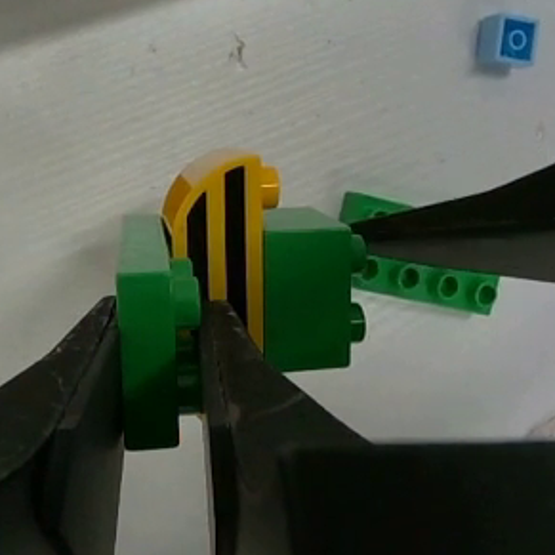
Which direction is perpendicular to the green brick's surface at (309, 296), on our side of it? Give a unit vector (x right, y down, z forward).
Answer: x=0.24, y=0.21, z=-0.95
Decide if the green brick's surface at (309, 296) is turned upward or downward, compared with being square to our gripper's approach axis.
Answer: Up
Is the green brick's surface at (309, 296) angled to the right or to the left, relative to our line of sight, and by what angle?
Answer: Right by 17 deg
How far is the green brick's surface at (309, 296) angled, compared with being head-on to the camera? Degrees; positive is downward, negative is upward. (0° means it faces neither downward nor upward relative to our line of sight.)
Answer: 14
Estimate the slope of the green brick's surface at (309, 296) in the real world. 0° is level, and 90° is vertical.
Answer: 8 deg
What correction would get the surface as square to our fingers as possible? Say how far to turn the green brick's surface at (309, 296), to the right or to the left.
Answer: Turn it left by 12 deg
